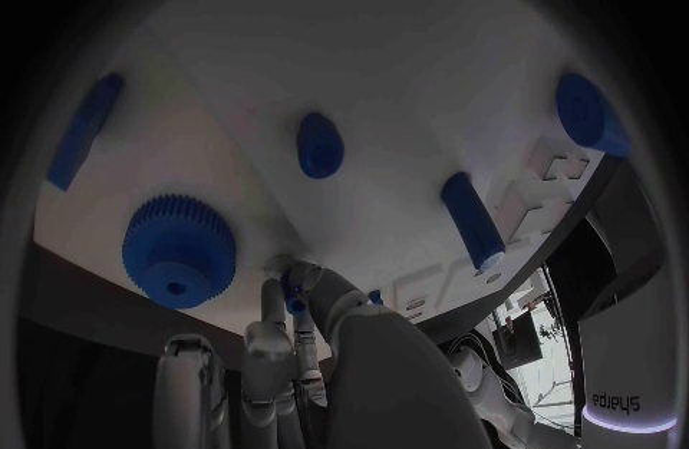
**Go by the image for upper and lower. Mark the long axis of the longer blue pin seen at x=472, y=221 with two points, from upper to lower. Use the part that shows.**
x=449, y=179 and x=492, y=266

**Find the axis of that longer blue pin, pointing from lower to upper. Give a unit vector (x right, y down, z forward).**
x=-0.24, y=-0.72, z=0.65

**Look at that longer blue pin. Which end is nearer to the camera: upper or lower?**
lower

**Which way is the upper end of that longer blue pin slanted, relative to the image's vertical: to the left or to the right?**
left

